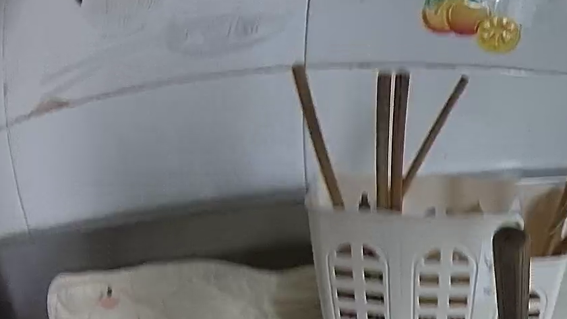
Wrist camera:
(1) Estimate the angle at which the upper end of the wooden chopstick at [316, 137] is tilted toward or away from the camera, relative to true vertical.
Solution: toward by 13 degrees
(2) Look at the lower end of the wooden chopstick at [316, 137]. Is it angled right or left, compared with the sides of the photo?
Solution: right
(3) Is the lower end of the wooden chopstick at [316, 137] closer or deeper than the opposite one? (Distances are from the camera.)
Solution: deeper
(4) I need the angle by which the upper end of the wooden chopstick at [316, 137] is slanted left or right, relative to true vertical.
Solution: left by 14 degrees
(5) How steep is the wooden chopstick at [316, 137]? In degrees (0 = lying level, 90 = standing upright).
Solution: 71 degrees
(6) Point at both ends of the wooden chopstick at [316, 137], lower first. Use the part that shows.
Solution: [340, 209] and [296, 64]
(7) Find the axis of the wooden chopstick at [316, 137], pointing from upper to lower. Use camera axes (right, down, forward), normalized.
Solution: [0.34, 0.81, 0.49]
